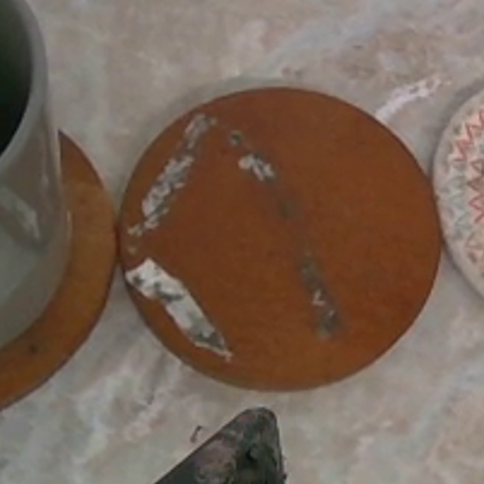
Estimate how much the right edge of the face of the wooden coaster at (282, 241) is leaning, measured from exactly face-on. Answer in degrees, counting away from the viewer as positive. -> 7
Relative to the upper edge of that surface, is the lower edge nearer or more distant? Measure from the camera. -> Nearer
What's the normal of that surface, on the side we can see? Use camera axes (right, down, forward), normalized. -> x=0.08, y=-0.32, z=-0.94
